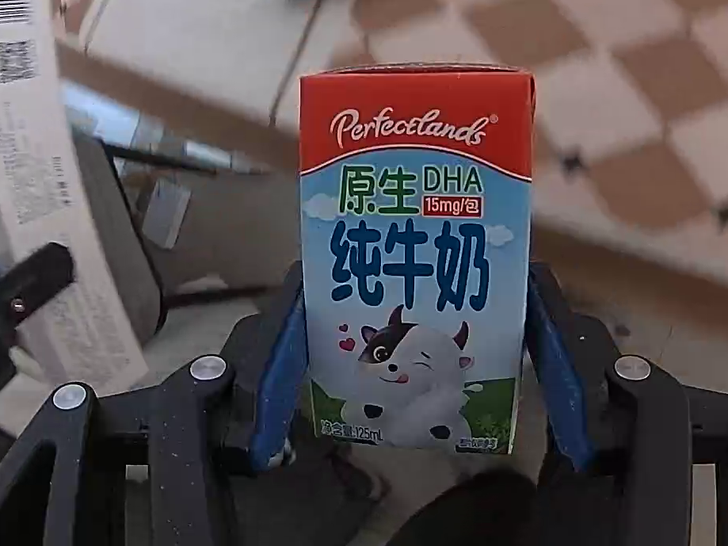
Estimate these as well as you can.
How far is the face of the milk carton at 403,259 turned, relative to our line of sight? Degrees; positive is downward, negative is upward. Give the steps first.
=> Normal (right, down, forward): x=-0.21, y=0.28, z=-0.94
Result: 15
